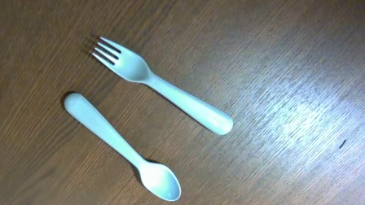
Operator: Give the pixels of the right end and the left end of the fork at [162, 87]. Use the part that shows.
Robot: [230, 130] and [95, 45]
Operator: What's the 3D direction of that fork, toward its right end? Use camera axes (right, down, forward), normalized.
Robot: x=0.80, y=0.52, z=0.31
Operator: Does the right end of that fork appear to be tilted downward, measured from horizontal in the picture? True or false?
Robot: true
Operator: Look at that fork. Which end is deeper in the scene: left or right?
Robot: the right end
